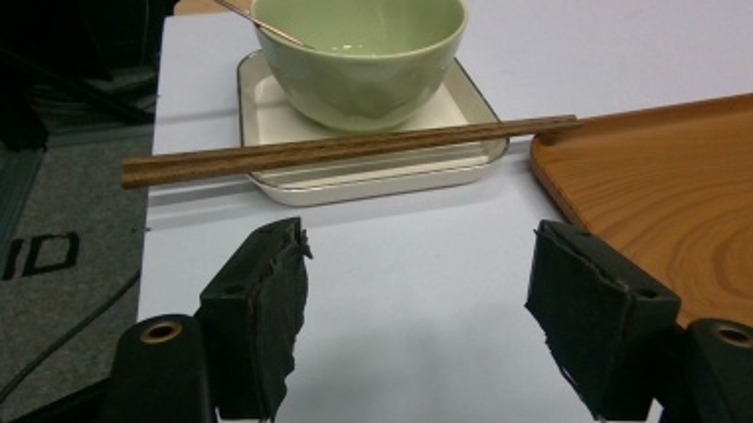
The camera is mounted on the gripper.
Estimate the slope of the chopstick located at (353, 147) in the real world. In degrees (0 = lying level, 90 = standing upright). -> 1 deg.
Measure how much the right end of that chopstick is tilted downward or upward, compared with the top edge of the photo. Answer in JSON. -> {"direction": "up", "degrees": 7}
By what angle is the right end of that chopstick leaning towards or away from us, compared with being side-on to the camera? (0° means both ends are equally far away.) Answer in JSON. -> {"direction": "away", "degrees": 12}
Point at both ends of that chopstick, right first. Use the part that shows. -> (578, 121) and (120, 174)
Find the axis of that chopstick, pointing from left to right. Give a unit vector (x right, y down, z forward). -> [0.97, -0.14, 0.20]
